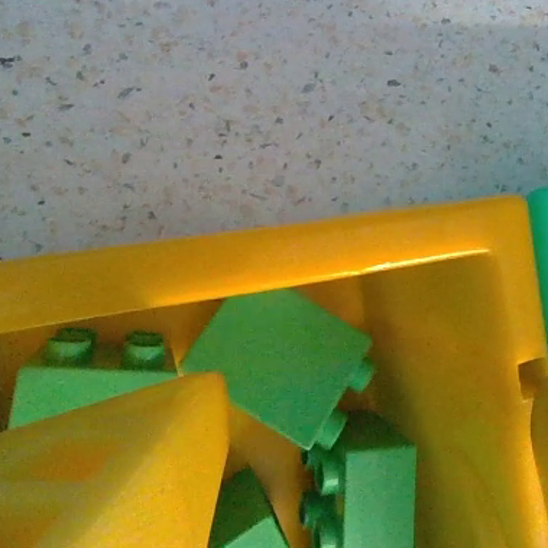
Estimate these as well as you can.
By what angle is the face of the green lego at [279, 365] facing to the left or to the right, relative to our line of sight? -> 5° right
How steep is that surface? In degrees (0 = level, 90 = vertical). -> 9°
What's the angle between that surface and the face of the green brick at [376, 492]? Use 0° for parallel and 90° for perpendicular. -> 9°
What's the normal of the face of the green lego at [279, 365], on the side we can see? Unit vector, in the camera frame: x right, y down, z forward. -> x=0.08, y=-0.05, z=-1.00
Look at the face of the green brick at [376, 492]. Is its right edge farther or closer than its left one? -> farther
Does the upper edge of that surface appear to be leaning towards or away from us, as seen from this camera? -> towards
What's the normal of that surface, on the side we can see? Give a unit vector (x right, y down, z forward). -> x=0.15, y=0.07, z=-0.99
